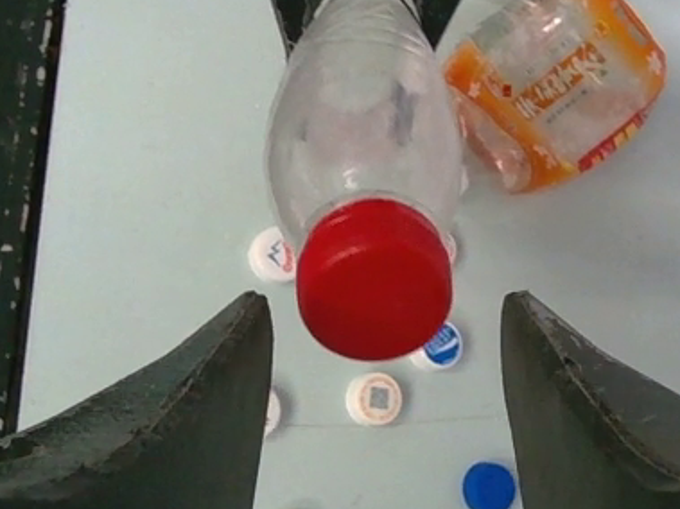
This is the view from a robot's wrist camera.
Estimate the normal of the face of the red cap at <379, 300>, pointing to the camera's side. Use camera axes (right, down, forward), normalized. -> (0.00, 0.48, -0.88)
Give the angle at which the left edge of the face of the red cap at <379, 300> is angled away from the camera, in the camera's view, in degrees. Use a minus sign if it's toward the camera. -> -3
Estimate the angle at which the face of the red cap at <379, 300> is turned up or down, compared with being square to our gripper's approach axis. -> Up by 25°.
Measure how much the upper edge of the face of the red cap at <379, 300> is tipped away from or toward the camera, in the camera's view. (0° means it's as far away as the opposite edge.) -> Toward by 32°.
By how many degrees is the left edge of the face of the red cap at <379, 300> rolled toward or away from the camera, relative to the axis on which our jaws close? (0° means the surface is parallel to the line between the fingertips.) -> Toward by 4°.
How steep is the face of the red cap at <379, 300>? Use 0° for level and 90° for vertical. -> 47°.
